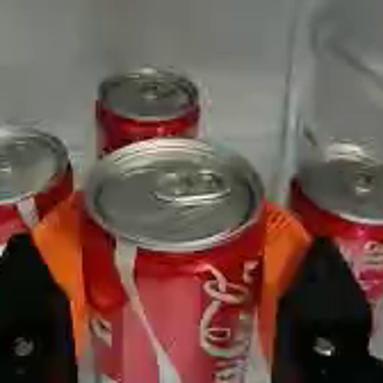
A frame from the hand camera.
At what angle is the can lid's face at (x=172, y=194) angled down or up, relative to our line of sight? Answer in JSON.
{"direction": "up", "degrees": 47}
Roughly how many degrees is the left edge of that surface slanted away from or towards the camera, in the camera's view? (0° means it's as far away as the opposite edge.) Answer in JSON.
{"direction": "towards", "degrees": 3}
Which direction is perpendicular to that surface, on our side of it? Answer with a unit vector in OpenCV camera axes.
(0.05, -0.74, -0.68)
